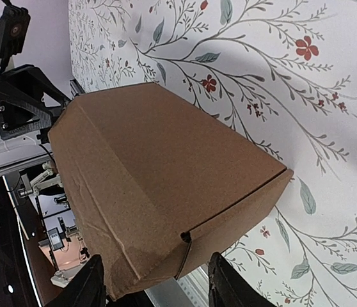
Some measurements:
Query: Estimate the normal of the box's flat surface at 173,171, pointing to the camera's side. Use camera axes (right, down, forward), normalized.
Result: [0.10, -0.79, -0.60]
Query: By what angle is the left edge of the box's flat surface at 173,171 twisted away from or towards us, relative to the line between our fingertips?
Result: 3 deg towards
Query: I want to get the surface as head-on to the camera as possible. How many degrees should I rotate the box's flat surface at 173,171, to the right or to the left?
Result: turn it 7 deg left
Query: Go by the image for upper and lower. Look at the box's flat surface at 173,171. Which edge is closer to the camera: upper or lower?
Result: lower
